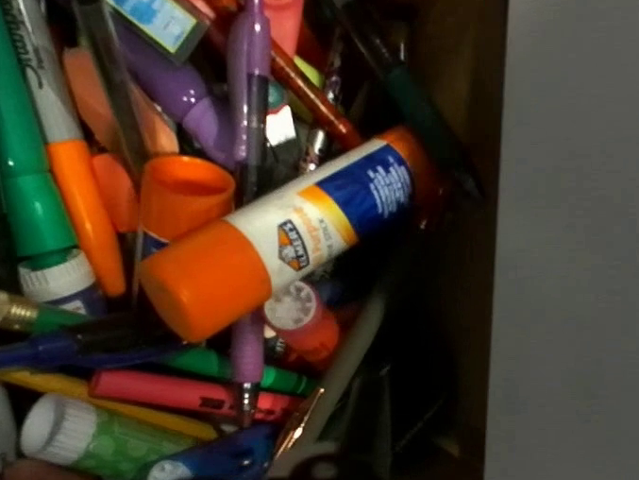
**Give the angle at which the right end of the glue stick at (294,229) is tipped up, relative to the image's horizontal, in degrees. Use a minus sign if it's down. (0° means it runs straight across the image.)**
31

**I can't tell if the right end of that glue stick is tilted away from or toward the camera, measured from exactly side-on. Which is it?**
away

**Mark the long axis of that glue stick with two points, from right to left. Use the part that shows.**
(424,151) and (157,311)

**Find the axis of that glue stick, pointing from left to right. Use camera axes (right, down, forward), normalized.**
(0.76, -0.48, 0.44)

